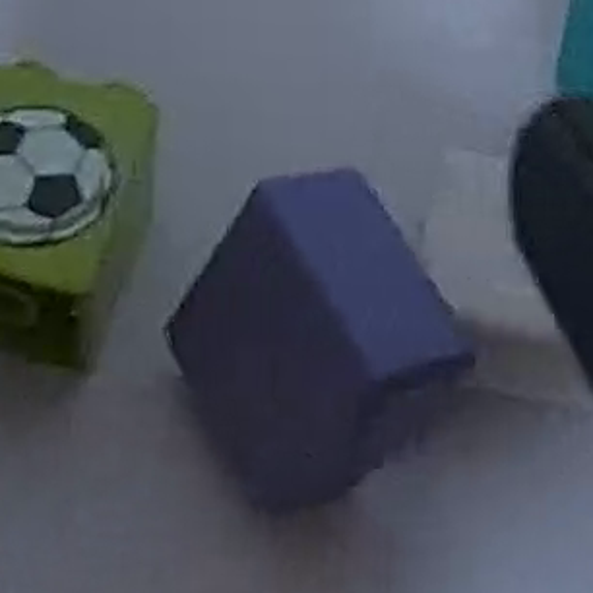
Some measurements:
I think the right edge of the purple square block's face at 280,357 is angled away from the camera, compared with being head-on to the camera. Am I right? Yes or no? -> no
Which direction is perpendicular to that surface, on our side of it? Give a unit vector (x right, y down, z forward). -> (-0.76, 0.19, -0.62)
